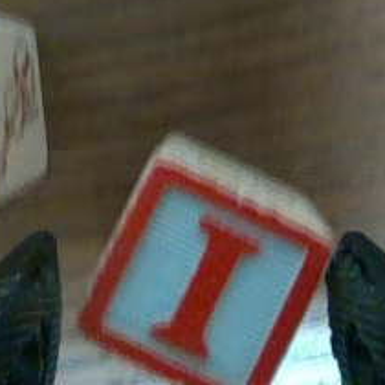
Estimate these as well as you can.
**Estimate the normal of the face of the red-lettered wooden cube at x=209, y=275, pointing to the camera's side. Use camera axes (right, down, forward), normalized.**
[-0.05, 0.17, -0.98]

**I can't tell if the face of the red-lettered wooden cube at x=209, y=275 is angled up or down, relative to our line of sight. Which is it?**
Down

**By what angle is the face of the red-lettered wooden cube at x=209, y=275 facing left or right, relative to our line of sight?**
2° left

